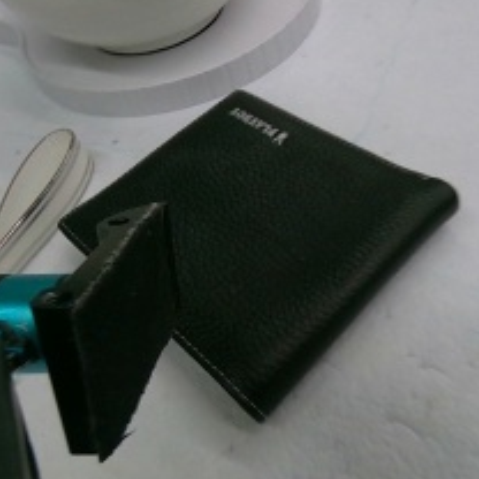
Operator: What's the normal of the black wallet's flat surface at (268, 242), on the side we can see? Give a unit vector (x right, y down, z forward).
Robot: (-0.24, -0.61, -0.76)
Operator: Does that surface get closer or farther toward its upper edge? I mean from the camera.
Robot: Farther.
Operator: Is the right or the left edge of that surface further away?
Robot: Left.
